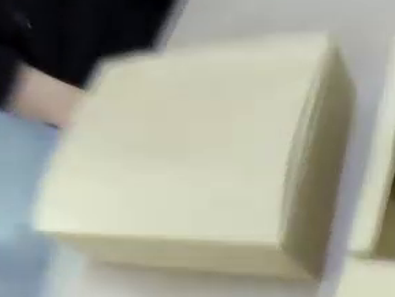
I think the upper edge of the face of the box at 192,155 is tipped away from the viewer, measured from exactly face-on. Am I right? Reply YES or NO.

YES

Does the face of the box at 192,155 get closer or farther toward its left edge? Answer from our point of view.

farther

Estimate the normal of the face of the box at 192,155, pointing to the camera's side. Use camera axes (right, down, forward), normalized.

x=-0.48, y=-0.51, z=-0.71

